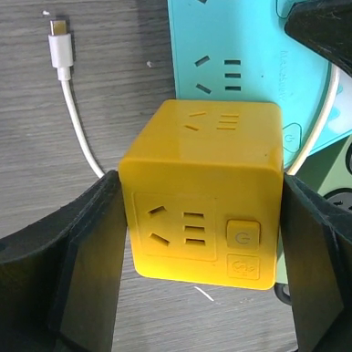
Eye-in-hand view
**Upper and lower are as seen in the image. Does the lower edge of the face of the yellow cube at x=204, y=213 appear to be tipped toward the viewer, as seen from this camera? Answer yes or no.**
no

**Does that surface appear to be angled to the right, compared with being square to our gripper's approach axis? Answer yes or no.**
no

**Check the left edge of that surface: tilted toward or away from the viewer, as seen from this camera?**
away

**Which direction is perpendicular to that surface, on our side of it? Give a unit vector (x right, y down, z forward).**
x=-0.23, y=0.47, z=-0.85

